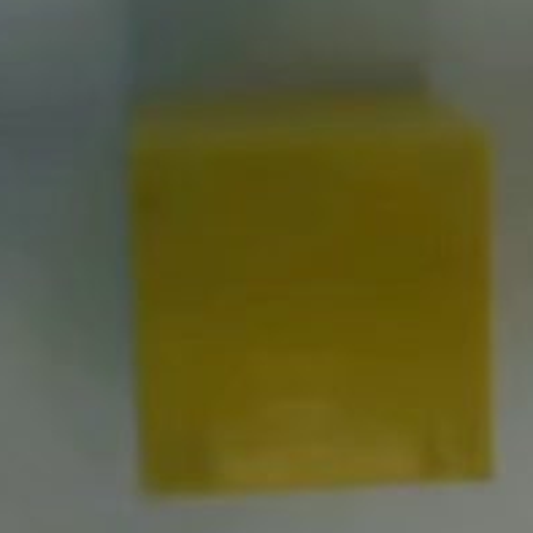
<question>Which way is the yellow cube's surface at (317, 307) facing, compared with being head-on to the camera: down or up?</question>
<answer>Down</answer>
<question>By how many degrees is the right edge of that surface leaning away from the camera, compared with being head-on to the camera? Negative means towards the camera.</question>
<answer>4</answer>
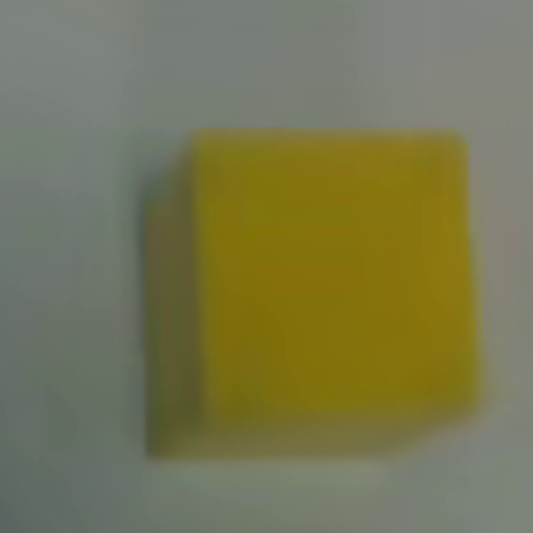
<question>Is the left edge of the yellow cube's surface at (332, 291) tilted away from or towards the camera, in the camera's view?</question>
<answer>Towards</answer>
